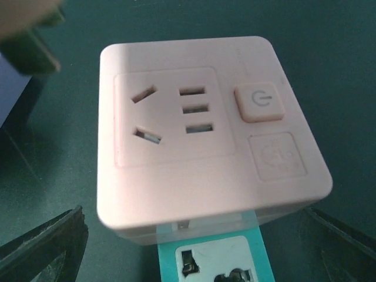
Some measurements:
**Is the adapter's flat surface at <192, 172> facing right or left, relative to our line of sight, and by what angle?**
5 degrees right

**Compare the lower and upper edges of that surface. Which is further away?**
upper

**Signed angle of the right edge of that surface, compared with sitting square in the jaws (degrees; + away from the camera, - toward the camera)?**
4

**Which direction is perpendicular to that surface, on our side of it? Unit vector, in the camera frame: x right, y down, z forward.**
(0.06, -0.45, -0.89)

